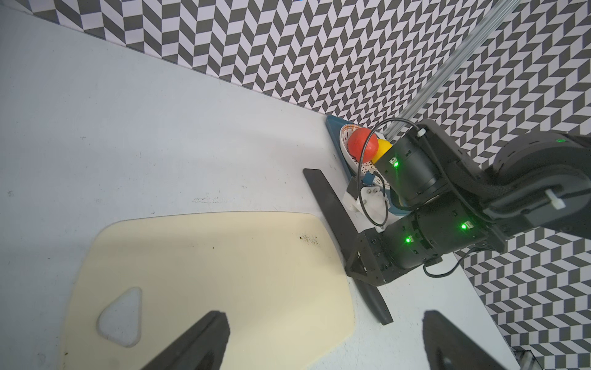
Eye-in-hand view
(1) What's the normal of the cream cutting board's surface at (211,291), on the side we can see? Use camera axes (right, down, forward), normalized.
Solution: (0.47, -0.58, -0.67)
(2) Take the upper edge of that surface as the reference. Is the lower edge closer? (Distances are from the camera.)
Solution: Yes.
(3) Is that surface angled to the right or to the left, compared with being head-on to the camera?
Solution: To the right.
